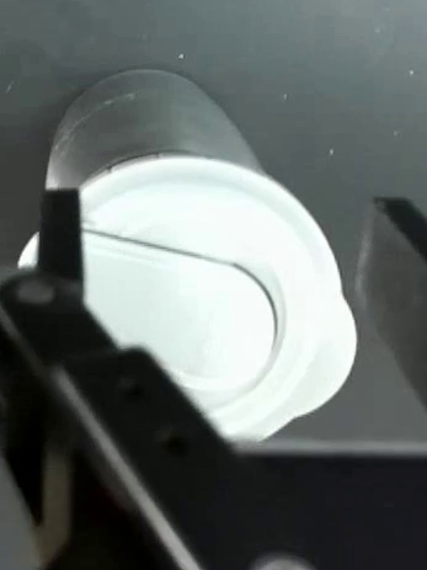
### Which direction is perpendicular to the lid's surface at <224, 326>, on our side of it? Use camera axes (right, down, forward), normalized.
[0.12, 0.37, -0.92]

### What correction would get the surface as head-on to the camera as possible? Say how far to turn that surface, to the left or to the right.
turn it 8 degrees to the left

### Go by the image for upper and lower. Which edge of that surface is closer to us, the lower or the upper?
the upper edge

